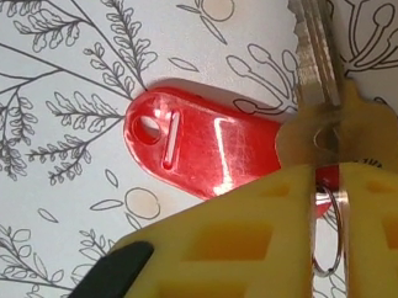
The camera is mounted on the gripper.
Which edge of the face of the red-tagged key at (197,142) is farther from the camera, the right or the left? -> left
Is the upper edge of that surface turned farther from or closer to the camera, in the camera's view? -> closer
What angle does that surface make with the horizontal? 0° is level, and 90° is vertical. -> 2°
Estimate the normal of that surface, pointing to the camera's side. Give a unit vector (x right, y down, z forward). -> [-0.41, 0.52, -0.75]
